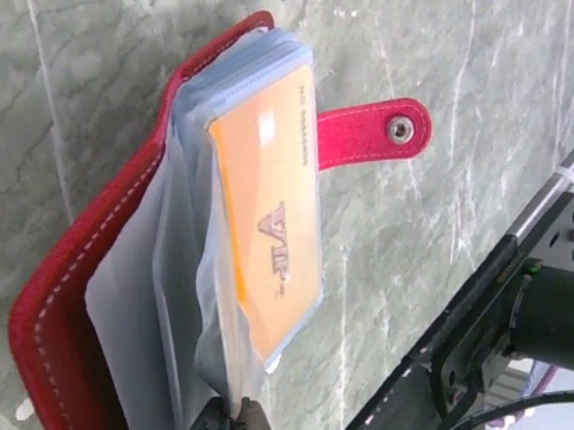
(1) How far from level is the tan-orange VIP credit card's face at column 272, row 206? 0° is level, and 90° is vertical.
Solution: 13°.
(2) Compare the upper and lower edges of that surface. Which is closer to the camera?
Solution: Upper.
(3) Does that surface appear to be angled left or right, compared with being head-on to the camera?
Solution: Right.
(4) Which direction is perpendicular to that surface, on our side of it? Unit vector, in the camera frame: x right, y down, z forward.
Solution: [0.86, 0.18, -0.49]
